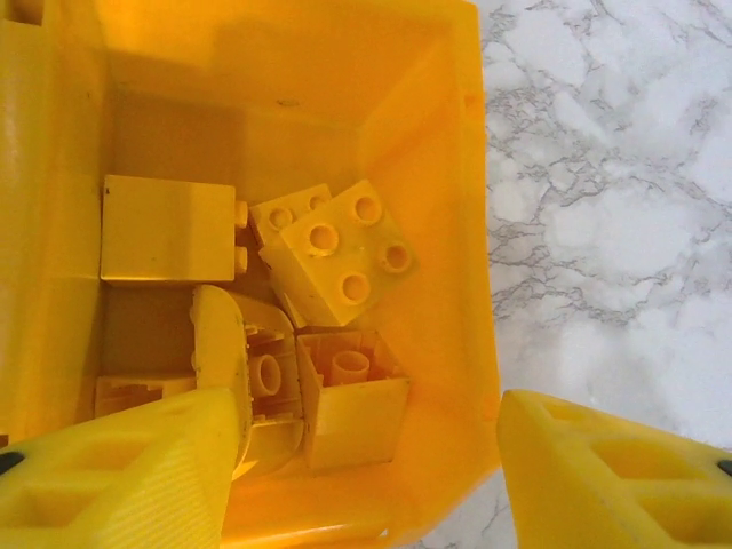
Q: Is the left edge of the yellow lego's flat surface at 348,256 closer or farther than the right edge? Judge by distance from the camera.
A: Closer.
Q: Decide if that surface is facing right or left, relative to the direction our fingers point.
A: Right.
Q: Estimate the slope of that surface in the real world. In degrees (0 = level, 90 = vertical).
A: 3°.
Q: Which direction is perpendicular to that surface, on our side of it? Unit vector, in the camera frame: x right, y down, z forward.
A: (0.35, -0.07, -0.93)
